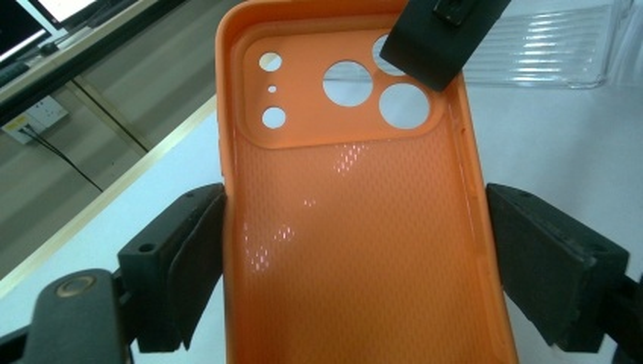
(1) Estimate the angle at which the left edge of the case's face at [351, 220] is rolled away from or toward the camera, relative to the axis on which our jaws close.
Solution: 0°
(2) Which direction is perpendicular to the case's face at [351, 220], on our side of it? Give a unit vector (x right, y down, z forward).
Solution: x=0.00, y=-0.20, z=-0.98
